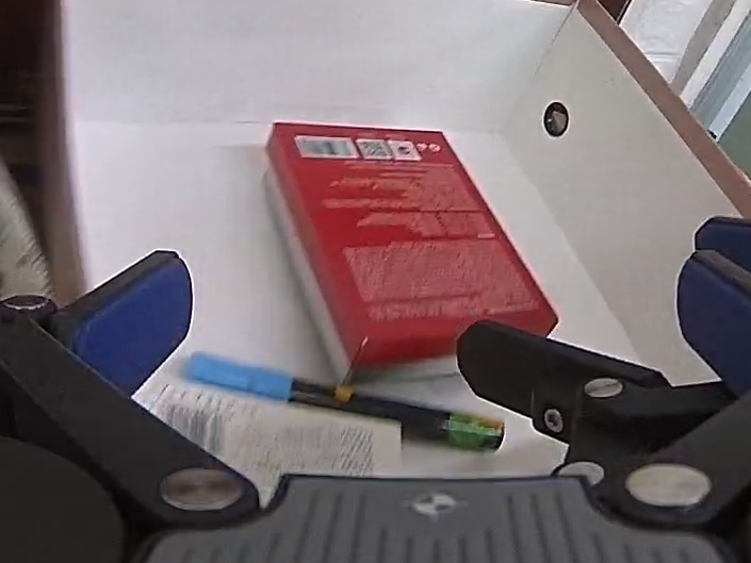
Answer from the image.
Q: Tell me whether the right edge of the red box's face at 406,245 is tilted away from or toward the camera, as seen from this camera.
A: Away from the camera
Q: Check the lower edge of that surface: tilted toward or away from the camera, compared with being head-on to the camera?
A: Toward the camera
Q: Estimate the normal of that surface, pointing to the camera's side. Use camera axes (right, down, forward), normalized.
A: [0.31, -0.65, -0.70]
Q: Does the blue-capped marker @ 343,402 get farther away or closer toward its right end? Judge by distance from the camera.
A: Farther away
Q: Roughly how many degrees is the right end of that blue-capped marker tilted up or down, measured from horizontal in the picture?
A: Down by 14 degrees
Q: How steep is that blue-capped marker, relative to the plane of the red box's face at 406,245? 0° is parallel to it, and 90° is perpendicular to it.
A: 4 degrees
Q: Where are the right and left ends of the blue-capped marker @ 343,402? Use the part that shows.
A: 504,436 and 184,359
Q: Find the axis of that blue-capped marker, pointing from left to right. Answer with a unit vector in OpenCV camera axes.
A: [0.93, 0.27, 0.25]
